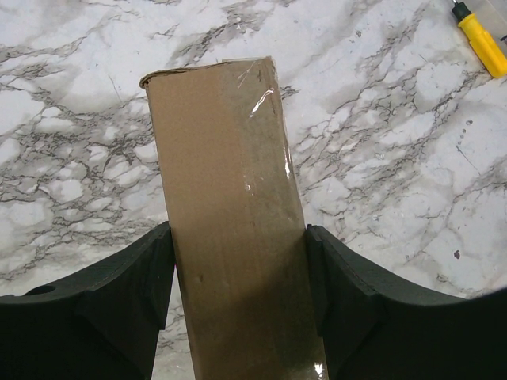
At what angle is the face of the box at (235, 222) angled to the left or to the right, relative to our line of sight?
1° to the right
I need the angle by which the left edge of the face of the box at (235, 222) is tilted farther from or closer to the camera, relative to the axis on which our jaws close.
5° closer to the camera
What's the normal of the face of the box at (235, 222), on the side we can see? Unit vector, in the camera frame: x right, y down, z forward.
x=0.08, y=-0.13, z=-0.99
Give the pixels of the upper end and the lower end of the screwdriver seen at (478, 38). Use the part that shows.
(453, 0) and (502, 76)
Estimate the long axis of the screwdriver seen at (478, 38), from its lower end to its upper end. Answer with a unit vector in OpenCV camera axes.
x=-0.54, y=-0.84, z=0.01
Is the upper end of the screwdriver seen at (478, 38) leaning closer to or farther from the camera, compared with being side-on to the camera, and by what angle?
1° farther from the camera
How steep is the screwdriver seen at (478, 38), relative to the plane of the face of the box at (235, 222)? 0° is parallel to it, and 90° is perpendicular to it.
3°
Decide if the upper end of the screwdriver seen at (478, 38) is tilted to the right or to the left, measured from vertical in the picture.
to the left
